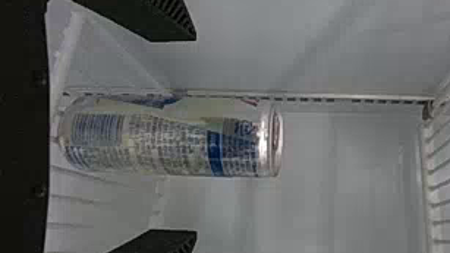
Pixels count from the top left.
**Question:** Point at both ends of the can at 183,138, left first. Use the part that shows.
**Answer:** 58,132 and 281,144

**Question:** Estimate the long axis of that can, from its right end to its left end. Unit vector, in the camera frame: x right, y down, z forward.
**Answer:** (-0.95, -0.05, 0.31)

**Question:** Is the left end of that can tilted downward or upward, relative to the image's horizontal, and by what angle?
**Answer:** 3 degrees upward

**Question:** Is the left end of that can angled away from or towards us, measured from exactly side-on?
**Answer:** away from us

